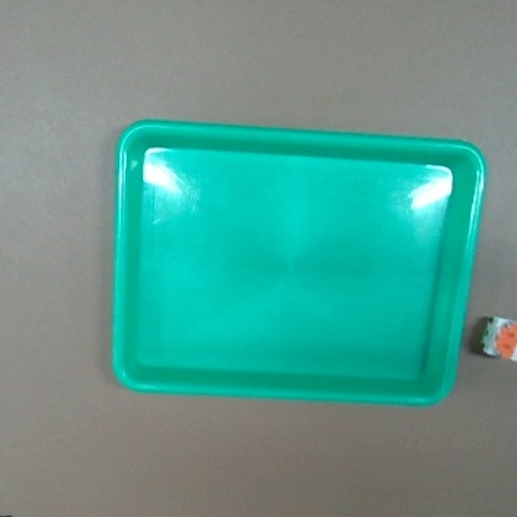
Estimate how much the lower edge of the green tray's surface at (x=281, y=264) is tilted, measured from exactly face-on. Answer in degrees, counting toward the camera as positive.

-6

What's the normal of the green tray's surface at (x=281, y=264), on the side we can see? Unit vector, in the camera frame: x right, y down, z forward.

x=0.09, y=0.10, z=-0.99

